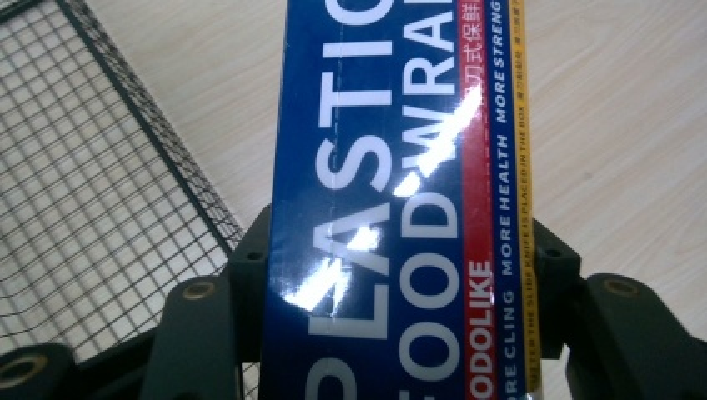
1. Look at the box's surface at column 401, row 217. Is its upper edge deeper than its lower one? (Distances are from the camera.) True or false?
True.
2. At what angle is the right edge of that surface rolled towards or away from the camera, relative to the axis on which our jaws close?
Towards by 5 degrees.
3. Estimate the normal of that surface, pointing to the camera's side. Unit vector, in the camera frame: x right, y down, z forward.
[-0.09, -0.20, -0.98]
